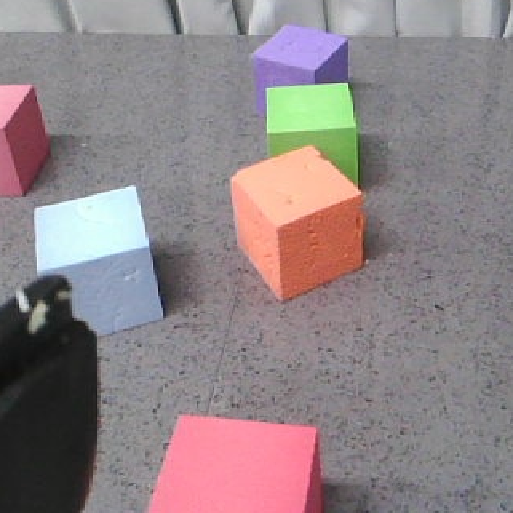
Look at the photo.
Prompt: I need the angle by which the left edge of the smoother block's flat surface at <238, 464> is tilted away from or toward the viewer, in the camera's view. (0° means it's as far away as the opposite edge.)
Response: away by 6 deg

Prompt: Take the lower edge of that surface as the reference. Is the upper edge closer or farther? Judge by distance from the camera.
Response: farther

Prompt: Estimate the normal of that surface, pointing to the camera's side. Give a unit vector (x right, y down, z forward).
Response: x=-0.07, y=-0.72, z=-0.69

